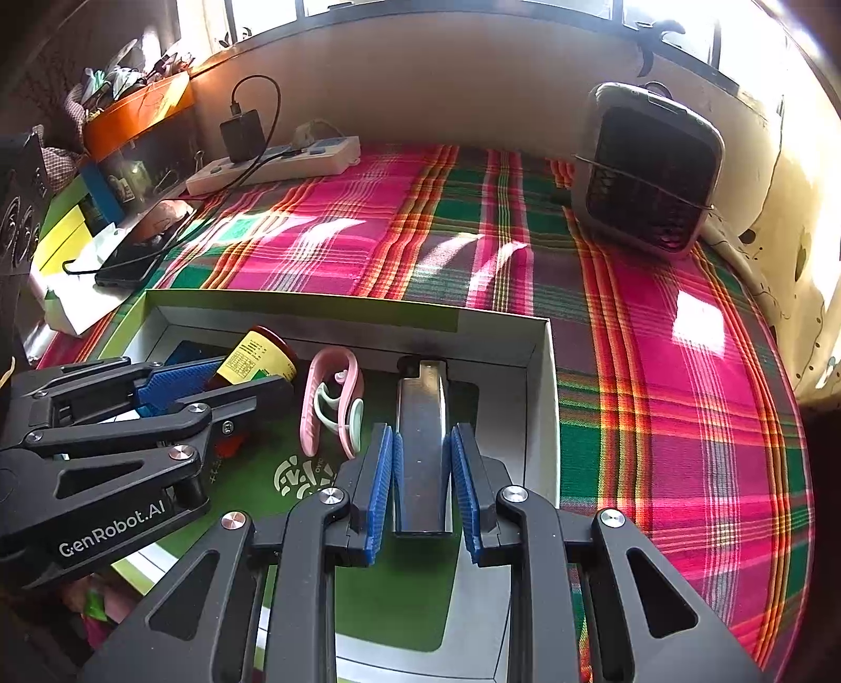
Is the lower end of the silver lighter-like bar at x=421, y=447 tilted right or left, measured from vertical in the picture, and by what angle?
0 deg

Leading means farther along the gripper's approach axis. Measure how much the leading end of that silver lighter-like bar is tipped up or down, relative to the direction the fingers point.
up by 40 deg

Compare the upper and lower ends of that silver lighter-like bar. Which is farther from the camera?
upper

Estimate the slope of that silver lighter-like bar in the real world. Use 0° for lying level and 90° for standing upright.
1 deg

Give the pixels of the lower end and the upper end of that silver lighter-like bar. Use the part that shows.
x=420, y=536 and x=422, y=356

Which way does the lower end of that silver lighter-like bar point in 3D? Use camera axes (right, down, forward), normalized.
(-0.01, 0.80, -0.61)

